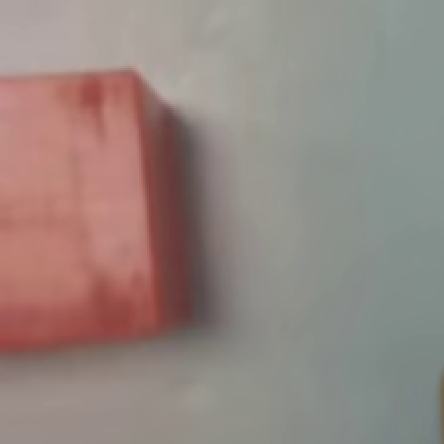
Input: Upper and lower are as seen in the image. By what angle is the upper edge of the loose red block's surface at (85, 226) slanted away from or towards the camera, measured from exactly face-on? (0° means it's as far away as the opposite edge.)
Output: 4 deg away
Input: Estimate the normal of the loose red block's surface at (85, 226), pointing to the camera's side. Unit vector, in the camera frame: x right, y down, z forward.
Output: (-0.05, -0.06, -1.00)
